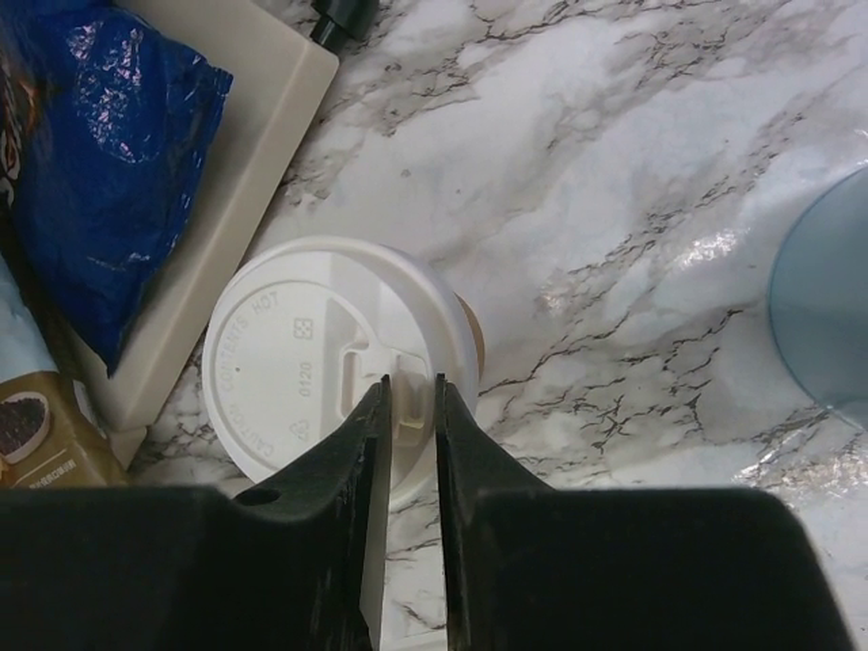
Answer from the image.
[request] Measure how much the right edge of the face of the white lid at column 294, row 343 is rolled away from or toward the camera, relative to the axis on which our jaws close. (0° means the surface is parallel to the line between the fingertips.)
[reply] toward by 18°
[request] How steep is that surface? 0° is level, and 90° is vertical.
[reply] 4°
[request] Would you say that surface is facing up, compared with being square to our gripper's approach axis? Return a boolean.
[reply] true
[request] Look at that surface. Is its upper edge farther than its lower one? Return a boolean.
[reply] false
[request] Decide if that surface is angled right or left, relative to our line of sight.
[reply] left
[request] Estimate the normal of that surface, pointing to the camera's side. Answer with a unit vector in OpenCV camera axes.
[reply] x=-0.31, y=0.12, z=-0.94
